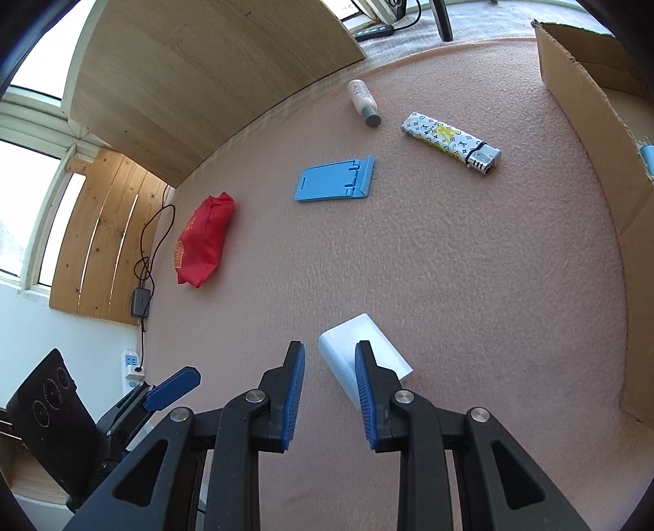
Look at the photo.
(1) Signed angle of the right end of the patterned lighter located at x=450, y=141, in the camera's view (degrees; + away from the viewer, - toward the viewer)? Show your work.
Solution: Ends: right x=496, y=167; left x=403, y=119
Axis, left to right (right, down, forward): x=0.50, y=0.64, z=-0.58
Result: -32
